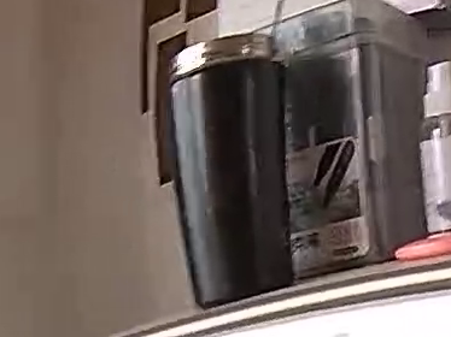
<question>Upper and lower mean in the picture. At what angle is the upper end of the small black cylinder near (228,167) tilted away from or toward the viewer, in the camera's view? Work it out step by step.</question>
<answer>Ends: upper (223,37); lower (243,298)
Axis, lower to upper (right, down, forward): (-0.16, -0.98, 0.10)
Result: 6 degrees away</answer>
